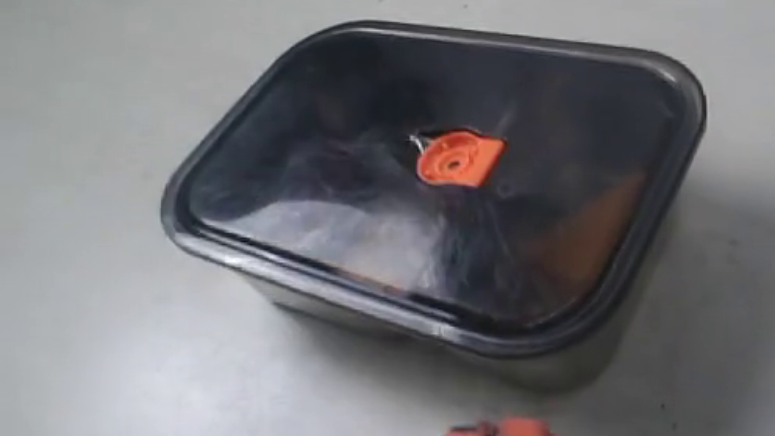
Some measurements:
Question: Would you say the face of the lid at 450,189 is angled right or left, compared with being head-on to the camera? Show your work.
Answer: Normal (right, down, forward): (-0.34, -0.62, -0.70)
Result: Left

